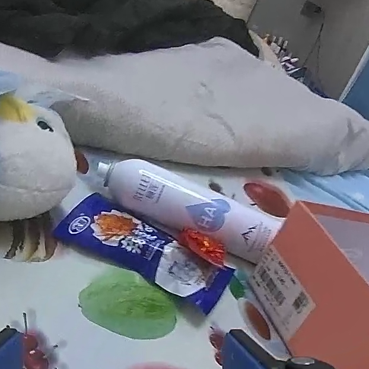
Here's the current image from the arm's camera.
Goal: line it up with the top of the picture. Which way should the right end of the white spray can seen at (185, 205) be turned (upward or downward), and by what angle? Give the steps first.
Ends: right (274, 243); left (95, 169)
Result: turn it up by 22°

